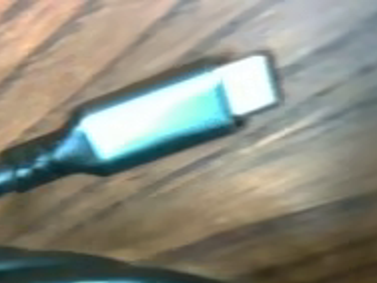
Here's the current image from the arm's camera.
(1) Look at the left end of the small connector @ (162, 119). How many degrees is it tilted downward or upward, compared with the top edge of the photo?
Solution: Down by 20°
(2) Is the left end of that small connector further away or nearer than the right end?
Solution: Further away
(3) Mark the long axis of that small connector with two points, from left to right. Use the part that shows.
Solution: (50, 159) and (276, 78)
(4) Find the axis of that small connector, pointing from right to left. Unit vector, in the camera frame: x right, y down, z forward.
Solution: [-0.87, 0.28, 0.40]
